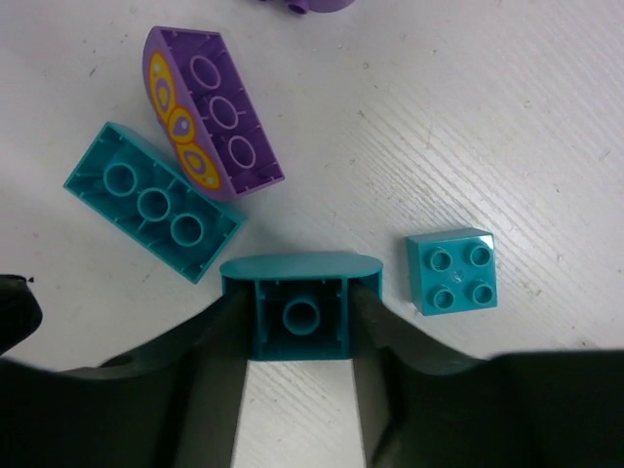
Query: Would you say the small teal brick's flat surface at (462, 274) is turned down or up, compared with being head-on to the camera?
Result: down
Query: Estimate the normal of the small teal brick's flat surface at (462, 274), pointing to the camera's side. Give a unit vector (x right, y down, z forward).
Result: x=-0.02, y=0.12, z=-0.99
